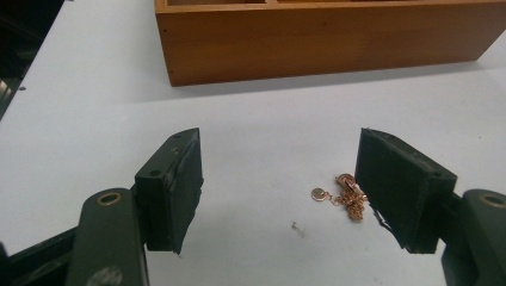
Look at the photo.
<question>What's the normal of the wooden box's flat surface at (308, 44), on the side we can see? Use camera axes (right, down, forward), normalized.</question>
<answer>[0.22, 0.80, -0.56]</answer>
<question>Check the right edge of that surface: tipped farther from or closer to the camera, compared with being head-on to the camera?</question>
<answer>Farther from the camera.</answer>
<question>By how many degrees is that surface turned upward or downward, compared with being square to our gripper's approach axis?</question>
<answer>Downward by 37 deg.</answer>
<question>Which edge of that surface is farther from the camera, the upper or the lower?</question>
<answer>The lower edge.</answer>
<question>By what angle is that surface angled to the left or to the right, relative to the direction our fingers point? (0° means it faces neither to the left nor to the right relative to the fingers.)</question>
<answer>To the right by 16 deg.</answer>
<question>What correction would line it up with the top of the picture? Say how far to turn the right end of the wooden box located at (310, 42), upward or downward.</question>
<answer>Turn it downward by 2 deg.</answer>
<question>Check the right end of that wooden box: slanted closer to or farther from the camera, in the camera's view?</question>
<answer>Farther from the camera.</answer>
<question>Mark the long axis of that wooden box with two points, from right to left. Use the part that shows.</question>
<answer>(502, 35) and (160, 47)</answer>
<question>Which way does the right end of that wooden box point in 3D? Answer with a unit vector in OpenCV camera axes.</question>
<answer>[0.97, -0.12, 0.22]</answer>
